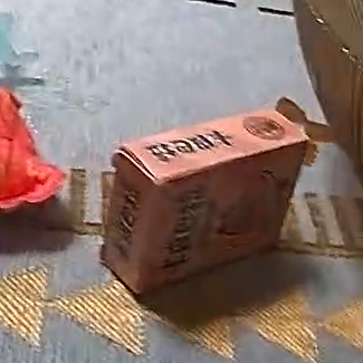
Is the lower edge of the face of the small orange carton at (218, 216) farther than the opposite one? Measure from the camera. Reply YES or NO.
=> YES
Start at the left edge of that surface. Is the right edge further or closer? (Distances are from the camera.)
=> Further
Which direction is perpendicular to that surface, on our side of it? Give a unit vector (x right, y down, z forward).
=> (0.56, 0.55, -0.61)
